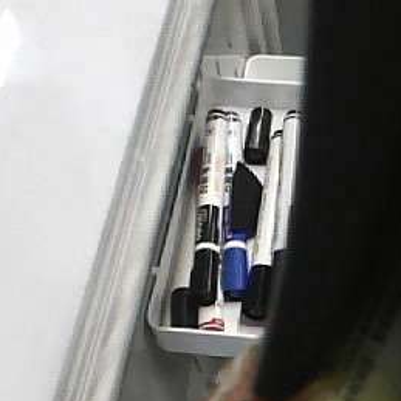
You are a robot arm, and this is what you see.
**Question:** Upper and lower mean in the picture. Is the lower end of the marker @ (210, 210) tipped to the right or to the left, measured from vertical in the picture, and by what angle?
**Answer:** To the left by 5 deg.

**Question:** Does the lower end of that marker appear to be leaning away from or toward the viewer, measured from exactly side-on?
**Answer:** Toward the viewer.

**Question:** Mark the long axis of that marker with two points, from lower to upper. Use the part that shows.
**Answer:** (202, 306) and (218, 110)

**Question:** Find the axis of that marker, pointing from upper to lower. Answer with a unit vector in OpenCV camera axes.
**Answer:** [-0.08, 0.78, -0.62]

